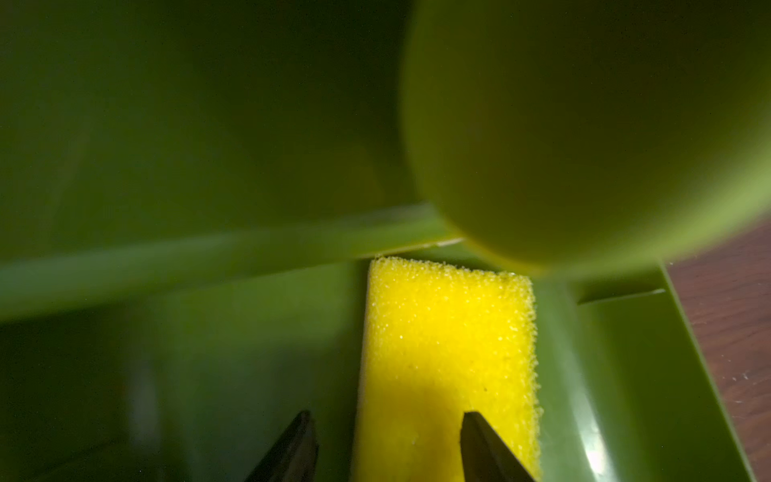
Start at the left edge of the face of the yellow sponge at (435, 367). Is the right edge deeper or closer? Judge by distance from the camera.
Deeper.
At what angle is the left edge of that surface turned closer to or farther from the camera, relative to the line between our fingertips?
Closer to the camera by 7 deg.
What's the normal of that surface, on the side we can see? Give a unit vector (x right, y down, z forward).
x=0.13, y=-0.24, z=-0.96
